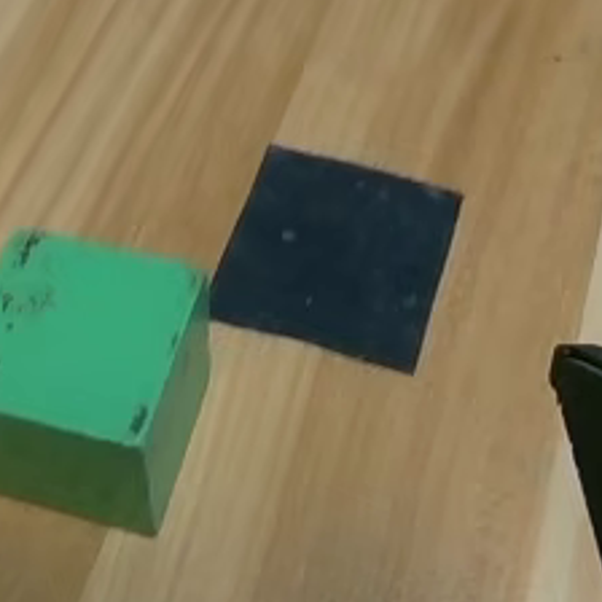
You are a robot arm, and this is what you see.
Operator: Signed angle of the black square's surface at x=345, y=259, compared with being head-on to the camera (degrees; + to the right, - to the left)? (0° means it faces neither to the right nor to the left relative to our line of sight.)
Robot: 9
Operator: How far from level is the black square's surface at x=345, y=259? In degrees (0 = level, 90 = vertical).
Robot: 1 degree.
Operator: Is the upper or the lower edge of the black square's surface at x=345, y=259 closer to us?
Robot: Lower.
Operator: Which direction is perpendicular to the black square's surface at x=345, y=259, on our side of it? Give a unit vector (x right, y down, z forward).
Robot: (0.10, -0.57, -0.82)
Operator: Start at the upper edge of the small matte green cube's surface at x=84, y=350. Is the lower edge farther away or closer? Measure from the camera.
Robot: Closer.
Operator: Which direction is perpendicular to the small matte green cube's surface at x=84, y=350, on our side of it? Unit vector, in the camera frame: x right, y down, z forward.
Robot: (0.08, -0.55, -0.83)
